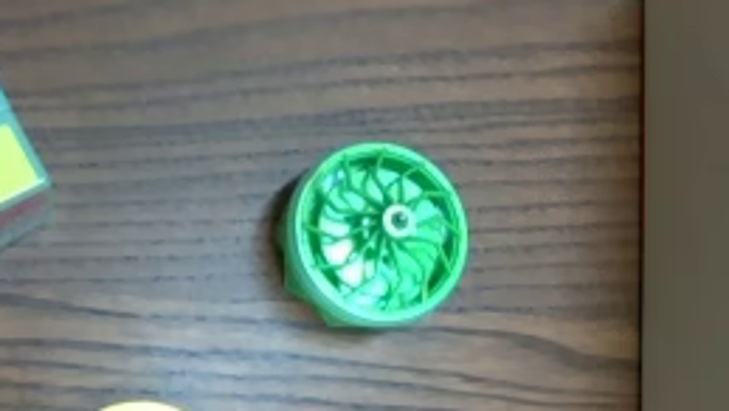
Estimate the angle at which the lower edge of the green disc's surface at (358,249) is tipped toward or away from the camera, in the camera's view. 11° toward
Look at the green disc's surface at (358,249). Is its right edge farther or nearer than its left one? farther
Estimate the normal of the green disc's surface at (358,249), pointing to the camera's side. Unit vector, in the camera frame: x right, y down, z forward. x=0.30, y=-0.23, z=-0.93
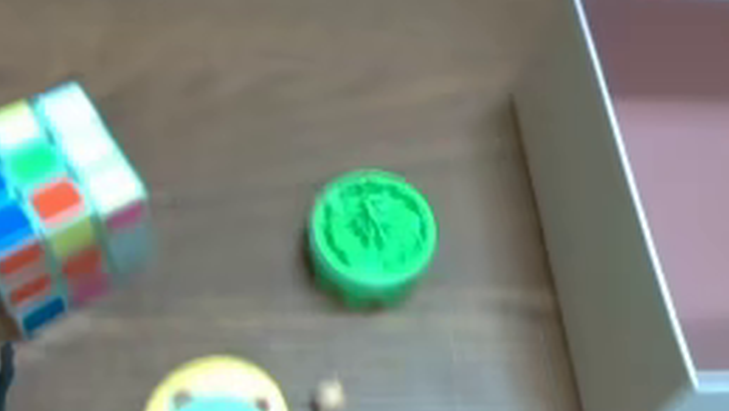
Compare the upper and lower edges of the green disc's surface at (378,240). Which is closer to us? lower
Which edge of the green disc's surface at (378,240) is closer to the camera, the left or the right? left
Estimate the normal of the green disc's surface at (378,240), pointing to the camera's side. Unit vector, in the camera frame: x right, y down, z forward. x=0.13, y=-0.49, z=-0.86
